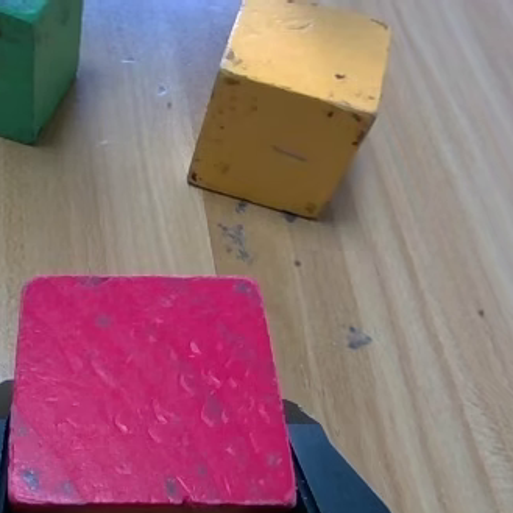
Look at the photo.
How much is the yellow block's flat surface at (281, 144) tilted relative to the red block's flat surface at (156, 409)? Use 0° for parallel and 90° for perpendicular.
89°

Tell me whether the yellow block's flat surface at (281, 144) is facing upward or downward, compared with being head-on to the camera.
Downward

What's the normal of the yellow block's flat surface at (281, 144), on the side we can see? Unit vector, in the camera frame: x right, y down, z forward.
[-0.15, 0.71, -0.69]

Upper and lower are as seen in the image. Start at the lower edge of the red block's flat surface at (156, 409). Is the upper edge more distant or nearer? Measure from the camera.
More distant

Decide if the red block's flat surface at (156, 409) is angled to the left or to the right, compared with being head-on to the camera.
To the right

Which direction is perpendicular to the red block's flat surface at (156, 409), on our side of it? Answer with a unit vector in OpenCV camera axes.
[0.25, -0.63, -0.73]

